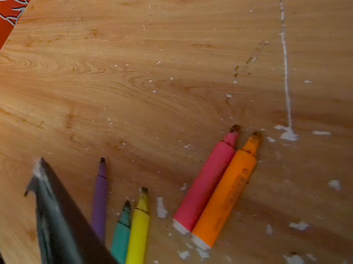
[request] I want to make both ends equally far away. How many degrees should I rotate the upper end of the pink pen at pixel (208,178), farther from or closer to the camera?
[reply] turn it 12 degrees closer to the camera
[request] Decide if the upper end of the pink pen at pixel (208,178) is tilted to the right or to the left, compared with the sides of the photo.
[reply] to the right
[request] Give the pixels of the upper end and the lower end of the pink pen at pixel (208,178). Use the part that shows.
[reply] (238,125) and (178,231)
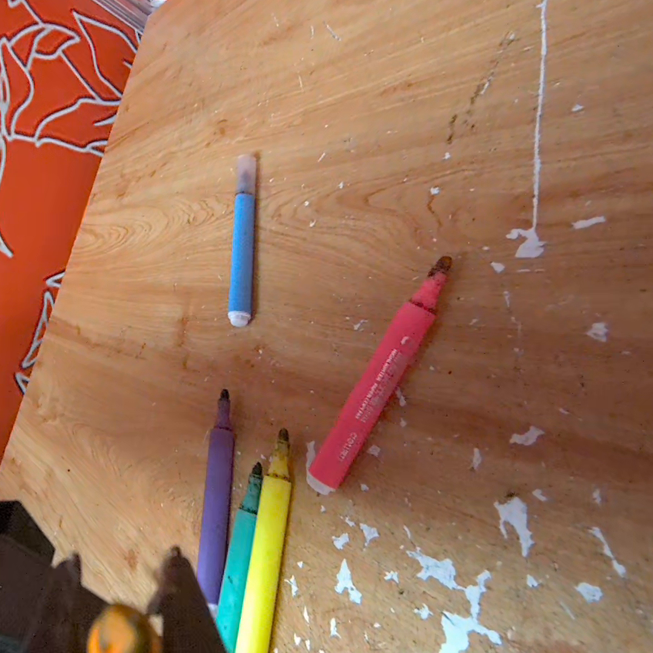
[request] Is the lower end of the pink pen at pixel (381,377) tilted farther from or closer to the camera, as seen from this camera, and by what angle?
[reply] 3 degrees farther from the camera
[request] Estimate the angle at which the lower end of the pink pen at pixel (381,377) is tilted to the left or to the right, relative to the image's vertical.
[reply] 29 degrees to the left
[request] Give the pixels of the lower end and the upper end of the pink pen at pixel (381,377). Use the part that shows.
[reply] (316,491) and (448,257)
